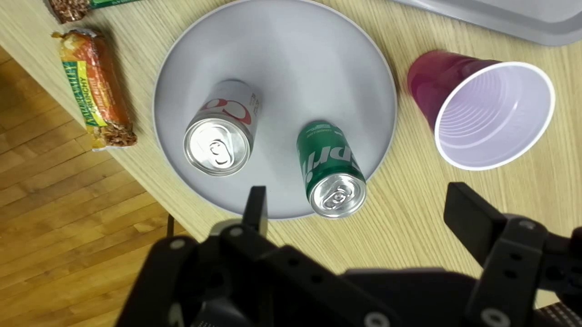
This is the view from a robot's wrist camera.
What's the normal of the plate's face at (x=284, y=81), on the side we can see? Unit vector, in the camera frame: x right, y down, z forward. [0.03, 0.51, -0.86]
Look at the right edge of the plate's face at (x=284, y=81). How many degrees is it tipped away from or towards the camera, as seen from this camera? Away by 1°
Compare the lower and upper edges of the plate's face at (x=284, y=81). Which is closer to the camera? Upper
